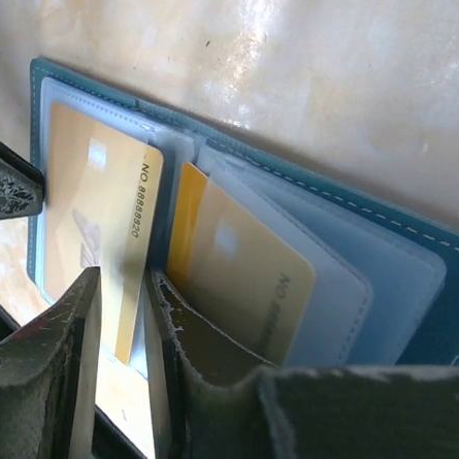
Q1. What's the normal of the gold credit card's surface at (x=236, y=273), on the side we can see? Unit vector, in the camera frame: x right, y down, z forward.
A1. [-0.57, 0.17, -0.81]

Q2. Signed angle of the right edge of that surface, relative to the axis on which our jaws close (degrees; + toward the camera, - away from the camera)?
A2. 47

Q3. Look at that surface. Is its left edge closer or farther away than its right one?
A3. farther away

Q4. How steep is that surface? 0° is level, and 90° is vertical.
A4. 7 deg

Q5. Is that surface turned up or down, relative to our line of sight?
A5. down

